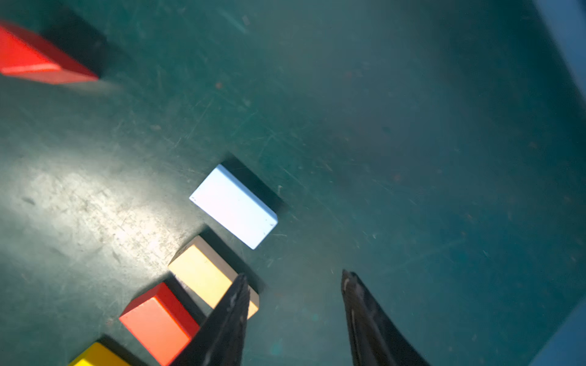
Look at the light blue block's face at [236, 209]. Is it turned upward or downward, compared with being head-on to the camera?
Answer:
downward
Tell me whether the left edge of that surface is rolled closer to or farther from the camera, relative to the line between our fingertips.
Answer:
closer to the camera
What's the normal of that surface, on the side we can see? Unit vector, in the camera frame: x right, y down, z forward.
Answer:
x=0.16, y=0.21, z=-0.96
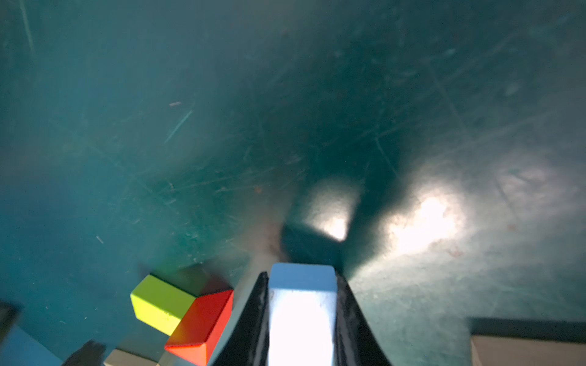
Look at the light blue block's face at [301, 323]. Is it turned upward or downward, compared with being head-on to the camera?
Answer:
downward
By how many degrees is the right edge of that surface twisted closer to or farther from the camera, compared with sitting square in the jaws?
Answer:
closer to the camera by 3 degrees
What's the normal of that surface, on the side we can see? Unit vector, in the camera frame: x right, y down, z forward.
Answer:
x=-0.04, y=0.22, z=-0.98
